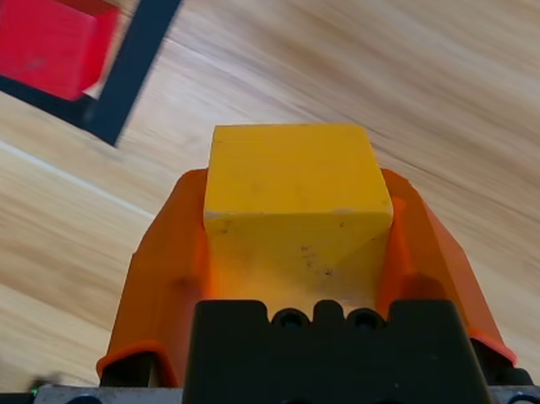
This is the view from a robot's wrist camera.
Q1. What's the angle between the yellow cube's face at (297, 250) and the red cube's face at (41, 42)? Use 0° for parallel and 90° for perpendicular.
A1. 15°

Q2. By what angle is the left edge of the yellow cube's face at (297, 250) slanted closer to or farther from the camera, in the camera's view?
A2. 4° closer

